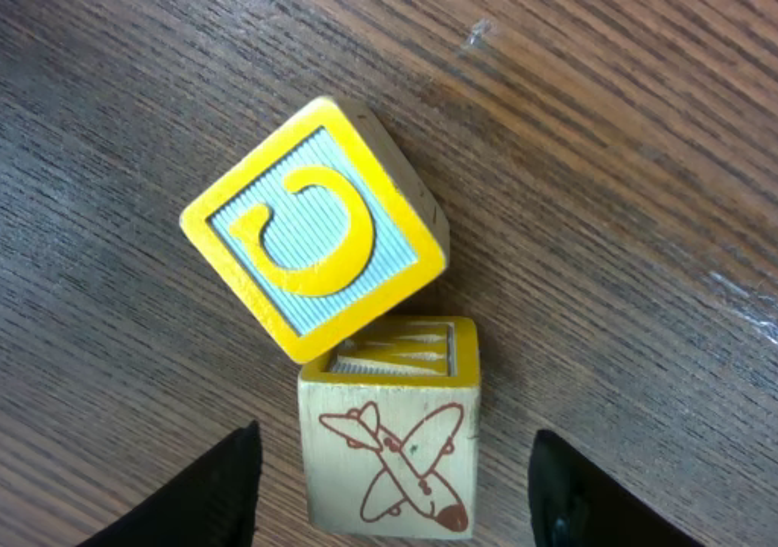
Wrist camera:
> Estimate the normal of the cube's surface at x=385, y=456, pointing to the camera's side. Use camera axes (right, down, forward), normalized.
(-0.11, 0.29, -0.95)
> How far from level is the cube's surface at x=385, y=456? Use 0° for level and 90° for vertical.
1 deg
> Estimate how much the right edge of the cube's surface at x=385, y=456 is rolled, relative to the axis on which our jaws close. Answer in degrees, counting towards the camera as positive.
5
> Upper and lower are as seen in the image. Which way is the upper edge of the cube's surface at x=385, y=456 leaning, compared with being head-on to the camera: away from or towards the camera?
Towards
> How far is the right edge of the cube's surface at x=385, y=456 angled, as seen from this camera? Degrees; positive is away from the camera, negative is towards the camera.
-8
